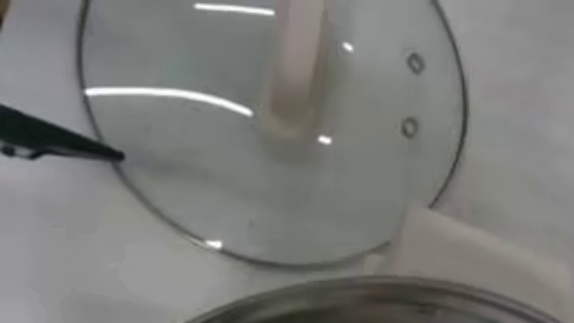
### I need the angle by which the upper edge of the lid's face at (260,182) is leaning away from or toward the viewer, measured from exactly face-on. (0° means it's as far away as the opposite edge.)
21° away from the viewer

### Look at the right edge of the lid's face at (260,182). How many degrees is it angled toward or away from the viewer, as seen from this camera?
5° away from the viewer

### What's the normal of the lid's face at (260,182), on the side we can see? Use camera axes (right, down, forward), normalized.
[0.13, -0.38, -0.91]

